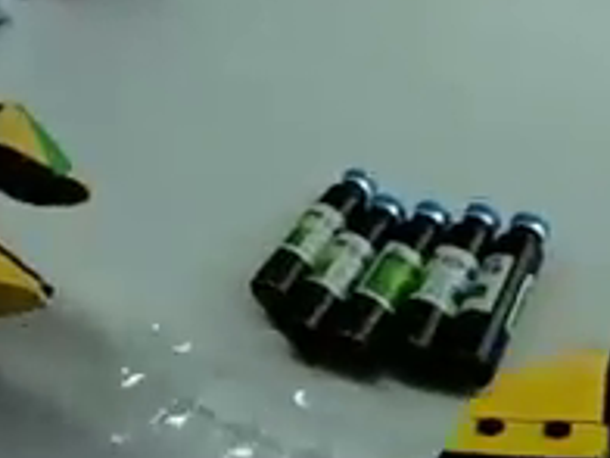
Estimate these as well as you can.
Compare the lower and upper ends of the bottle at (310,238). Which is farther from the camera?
the upper end
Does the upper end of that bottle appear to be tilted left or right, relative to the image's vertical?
right
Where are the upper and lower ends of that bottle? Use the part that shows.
(365,172) and (257,305)
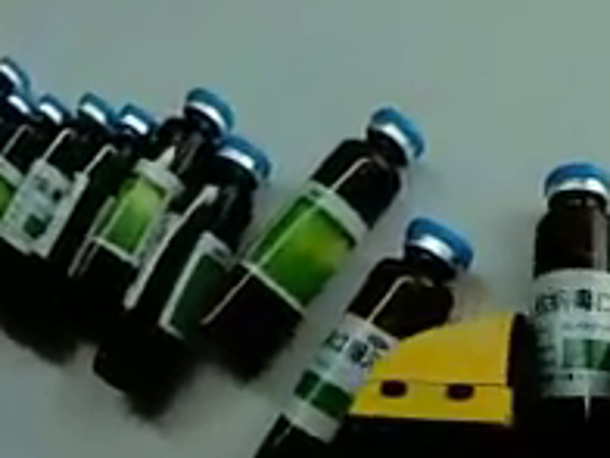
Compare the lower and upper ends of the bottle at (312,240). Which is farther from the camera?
the upper end
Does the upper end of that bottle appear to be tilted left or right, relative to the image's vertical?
right
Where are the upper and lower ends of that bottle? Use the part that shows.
(408,120) and (220,360)
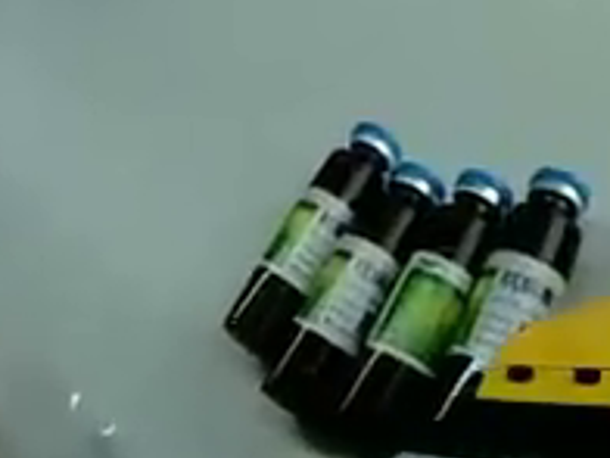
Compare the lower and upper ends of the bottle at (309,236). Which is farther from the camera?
the upper end
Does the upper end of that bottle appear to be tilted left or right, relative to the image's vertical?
right
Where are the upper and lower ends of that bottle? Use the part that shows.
(382,129) and (243,344)
